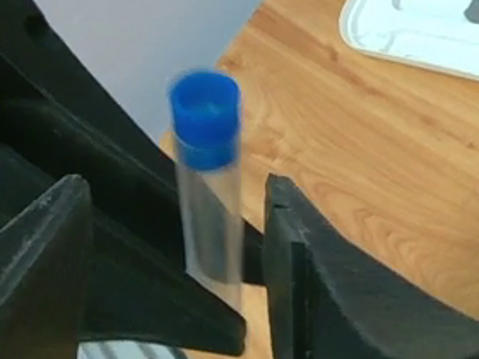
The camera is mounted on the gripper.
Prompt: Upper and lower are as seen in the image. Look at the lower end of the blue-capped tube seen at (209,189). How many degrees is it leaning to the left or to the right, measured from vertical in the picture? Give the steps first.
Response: Ends: lower (218,311); upper (201,70)
Result: right by 4°

